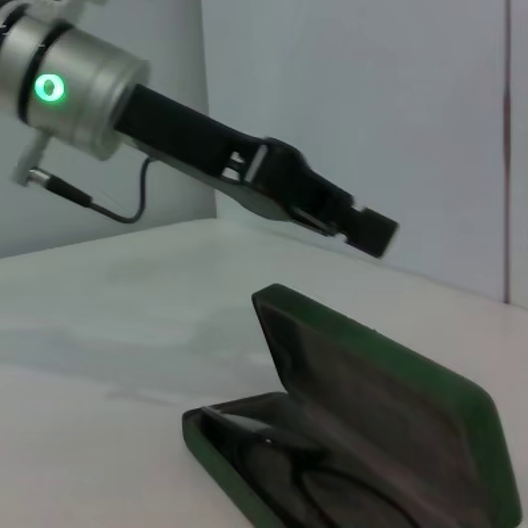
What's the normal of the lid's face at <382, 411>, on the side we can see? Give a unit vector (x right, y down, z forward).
[-0.80, 0.40, -0.45]
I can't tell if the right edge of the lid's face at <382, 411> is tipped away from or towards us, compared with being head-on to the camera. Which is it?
Towards
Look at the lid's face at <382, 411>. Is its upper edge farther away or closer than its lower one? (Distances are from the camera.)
Closer
